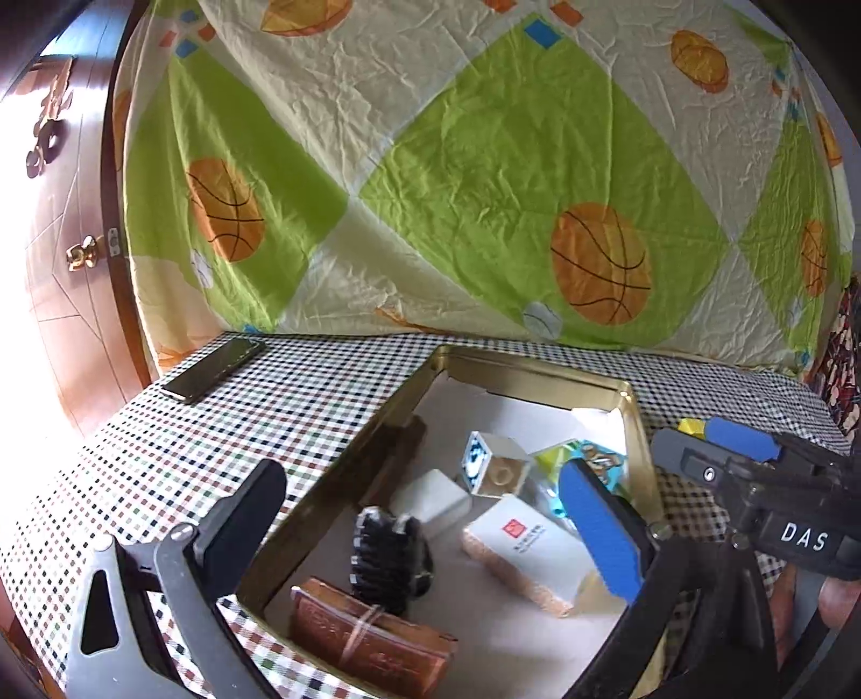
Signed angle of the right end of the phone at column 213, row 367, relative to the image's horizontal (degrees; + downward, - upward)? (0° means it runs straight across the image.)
-36
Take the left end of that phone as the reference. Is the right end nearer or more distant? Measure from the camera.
More distant.
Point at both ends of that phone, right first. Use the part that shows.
column 259, row 335 and column 168, row 401
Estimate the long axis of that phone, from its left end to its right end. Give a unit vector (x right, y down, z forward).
(0.29, -0.44, 0.85)
